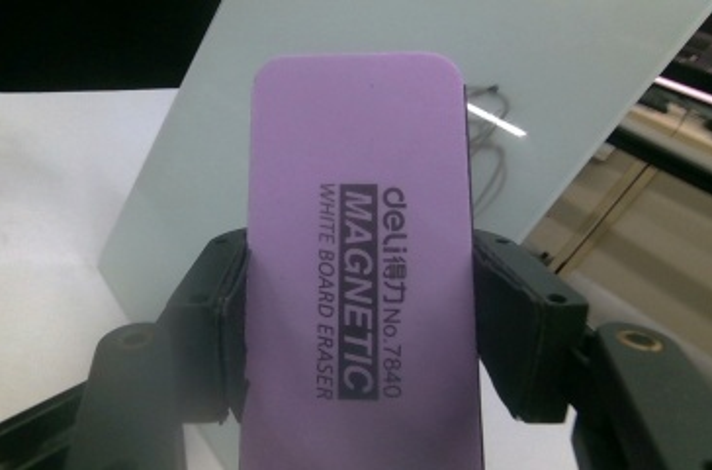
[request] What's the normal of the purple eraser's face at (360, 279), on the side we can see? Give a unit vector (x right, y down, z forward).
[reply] [-0.01, -0.10, -1.00]
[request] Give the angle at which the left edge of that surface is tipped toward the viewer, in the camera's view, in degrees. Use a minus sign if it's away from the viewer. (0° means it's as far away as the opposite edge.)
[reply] 0
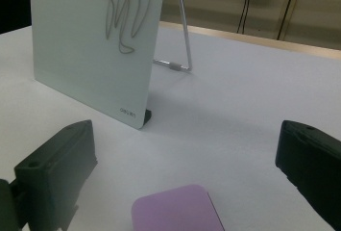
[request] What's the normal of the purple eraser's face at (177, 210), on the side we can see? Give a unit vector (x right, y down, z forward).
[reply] [-0.01, -0.74, -0.67]
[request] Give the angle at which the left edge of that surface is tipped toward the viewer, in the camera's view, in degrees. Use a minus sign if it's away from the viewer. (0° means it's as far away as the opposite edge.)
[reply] 1
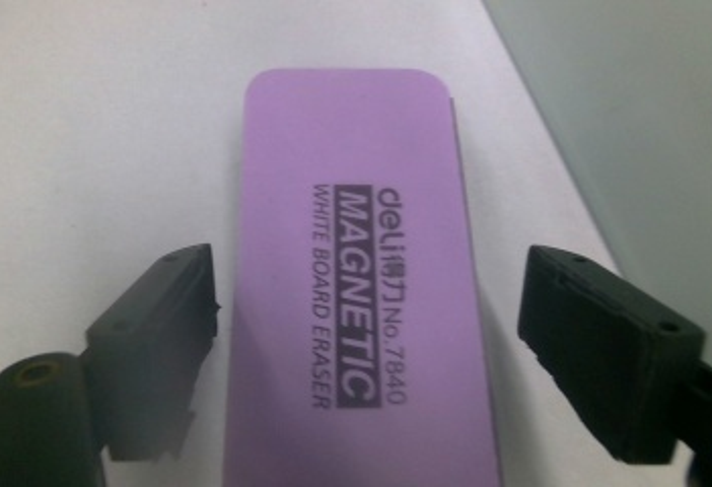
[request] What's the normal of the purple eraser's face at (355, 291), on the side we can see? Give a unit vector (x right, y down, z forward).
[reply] [0.03, -0.34, -0.94]
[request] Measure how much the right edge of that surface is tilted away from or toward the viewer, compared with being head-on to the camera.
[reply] away by 2 deg
